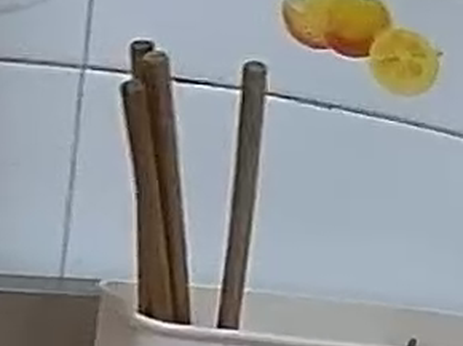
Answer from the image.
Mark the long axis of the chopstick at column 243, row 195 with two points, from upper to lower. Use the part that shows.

column 255, row 62 and column 228, row 329

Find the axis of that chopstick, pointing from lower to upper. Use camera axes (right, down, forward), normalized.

(0.10, -0.90, -0.41)

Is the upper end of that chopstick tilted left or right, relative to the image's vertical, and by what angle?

Right by 6 degrees.

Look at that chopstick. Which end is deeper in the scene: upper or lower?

Lower.

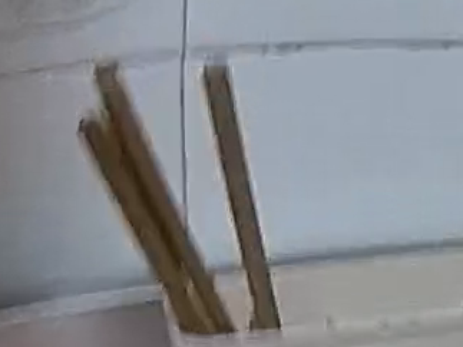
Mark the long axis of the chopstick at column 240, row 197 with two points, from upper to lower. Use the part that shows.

column 214, row 62 and column 271, row 331

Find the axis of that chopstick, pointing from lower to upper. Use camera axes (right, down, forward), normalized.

(-0.20, -0.83, -0.53)

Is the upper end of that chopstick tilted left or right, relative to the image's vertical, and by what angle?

Left by 12 degrees.

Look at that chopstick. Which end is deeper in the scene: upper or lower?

Lower.

